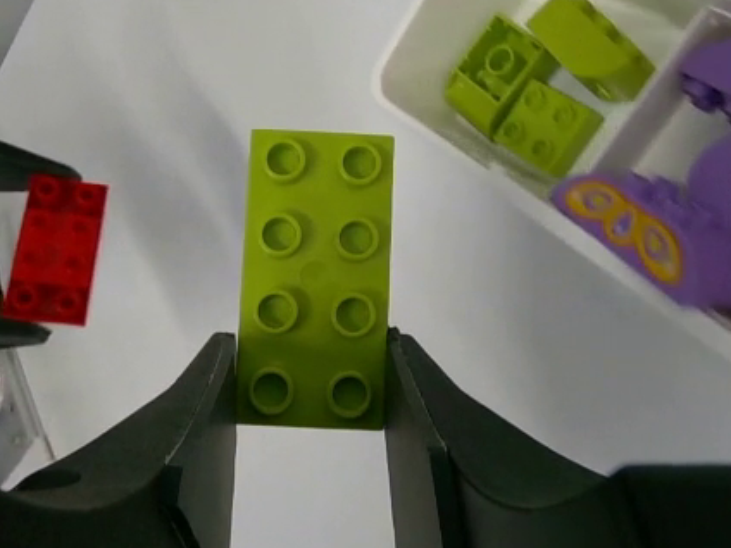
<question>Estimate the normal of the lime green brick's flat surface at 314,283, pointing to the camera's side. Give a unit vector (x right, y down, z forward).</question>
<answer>(0.09, -0.14, -0.99)</answer>
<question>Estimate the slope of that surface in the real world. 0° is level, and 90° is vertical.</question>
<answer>41°</answer>
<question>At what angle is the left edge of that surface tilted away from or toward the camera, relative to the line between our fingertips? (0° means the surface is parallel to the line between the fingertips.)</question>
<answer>toward the camera by 1°</answer>
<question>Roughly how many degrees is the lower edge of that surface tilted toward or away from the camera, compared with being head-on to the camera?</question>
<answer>toward the camera by 7°</answer>
